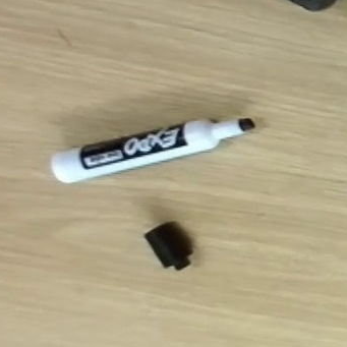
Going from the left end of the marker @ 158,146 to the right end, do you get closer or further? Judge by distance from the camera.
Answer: Closer.
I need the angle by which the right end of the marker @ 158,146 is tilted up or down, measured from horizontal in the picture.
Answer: 13° up.
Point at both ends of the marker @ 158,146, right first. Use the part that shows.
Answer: 254,123 and 52,171
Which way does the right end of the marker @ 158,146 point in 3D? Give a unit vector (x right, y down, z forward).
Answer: (0.82, -0.24, -0.51)
